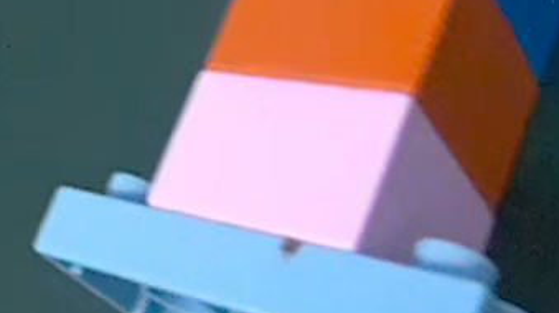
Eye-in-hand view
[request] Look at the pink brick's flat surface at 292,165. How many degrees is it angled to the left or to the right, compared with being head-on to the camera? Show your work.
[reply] Normal (right, down, forward): x=-0.43, y=-0.48, z=-0.77
Result: Left by 29°
